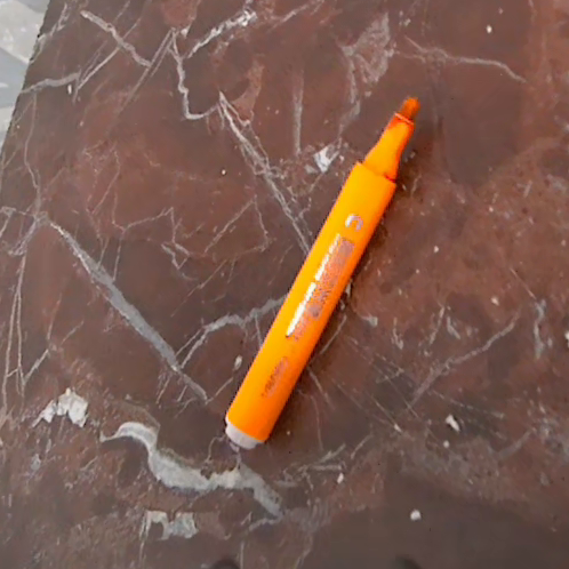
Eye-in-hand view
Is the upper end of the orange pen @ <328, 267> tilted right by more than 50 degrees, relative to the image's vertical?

no

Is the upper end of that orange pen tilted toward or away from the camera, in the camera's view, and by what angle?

toward the camera by 8 degrees

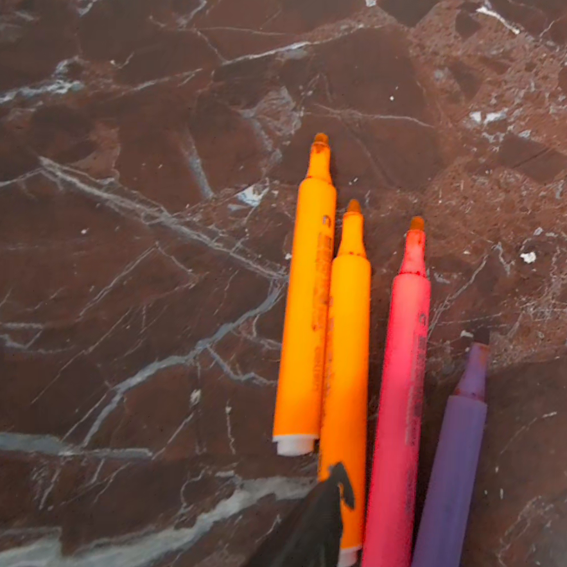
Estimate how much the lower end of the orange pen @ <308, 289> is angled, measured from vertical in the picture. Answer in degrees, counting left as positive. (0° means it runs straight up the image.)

5

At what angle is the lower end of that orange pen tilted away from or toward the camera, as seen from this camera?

toward the camera by 21 degrees

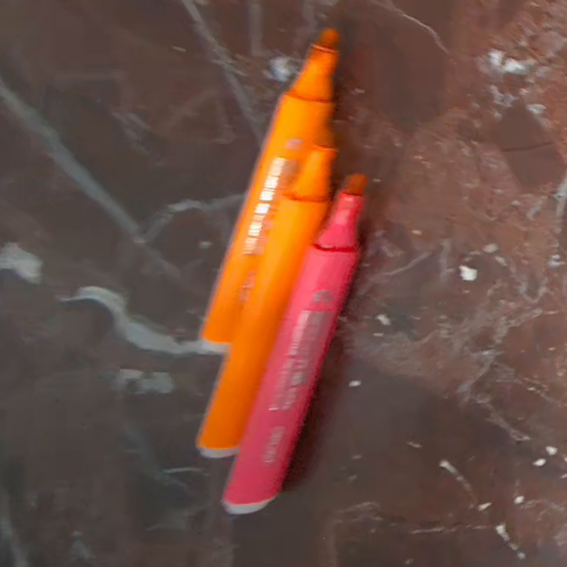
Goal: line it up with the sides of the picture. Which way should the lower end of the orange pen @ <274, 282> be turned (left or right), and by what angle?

turn it right by 20 degrees

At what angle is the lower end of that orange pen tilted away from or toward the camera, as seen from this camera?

away from the camera by 27 degrees

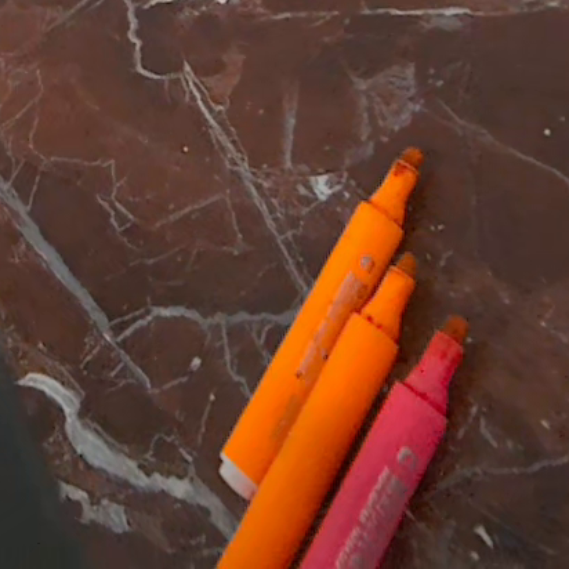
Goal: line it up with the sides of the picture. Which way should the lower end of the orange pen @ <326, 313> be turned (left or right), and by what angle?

turn it right by 30 degrees

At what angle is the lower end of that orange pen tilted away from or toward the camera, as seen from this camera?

toward the camera by 7 degrees

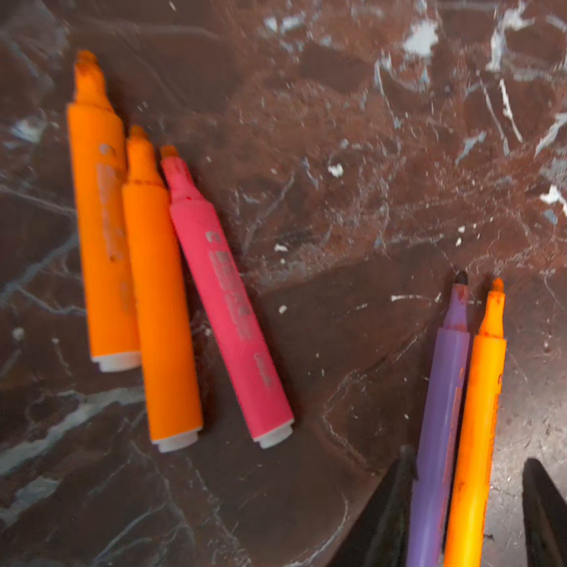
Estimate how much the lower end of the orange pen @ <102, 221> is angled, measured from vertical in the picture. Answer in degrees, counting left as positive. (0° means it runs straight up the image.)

-4

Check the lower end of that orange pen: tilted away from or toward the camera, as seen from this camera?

toward the camera

